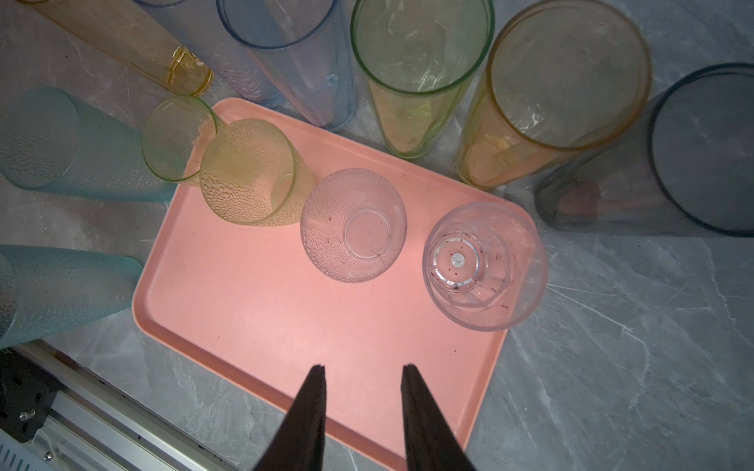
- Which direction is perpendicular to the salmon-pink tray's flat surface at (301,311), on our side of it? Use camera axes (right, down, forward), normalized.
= x=-0.08, y=-0.07, z=-0.99
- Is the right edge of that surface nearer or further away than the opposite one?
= nearer
